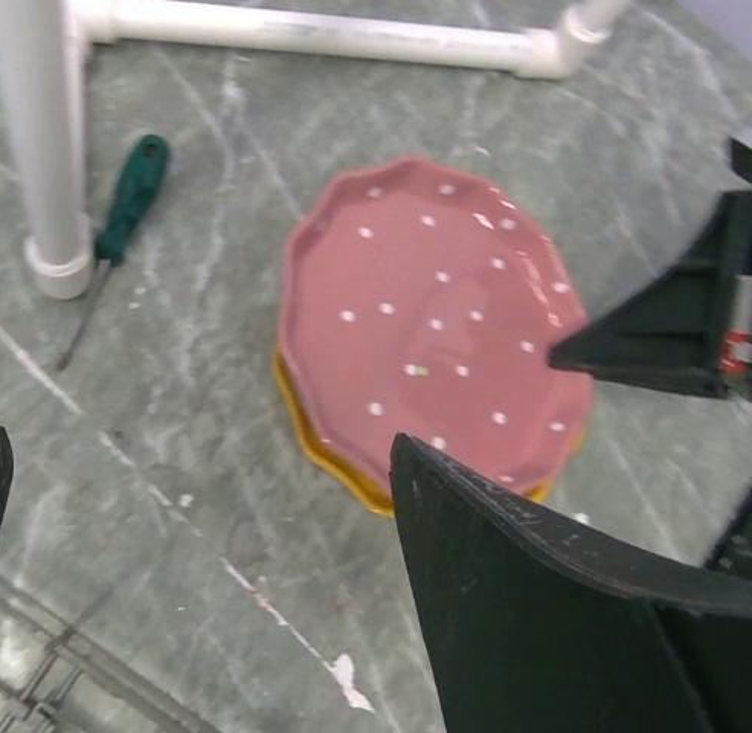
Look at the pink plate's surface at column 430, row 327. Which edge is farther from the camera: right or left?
the right edge
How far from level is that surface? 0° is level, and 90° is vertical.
6°
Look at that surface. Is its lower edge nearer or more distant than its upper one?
nearer
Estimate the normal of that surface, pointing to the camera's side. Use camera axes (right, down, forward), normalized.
(0.41, -0.21, -0.89)
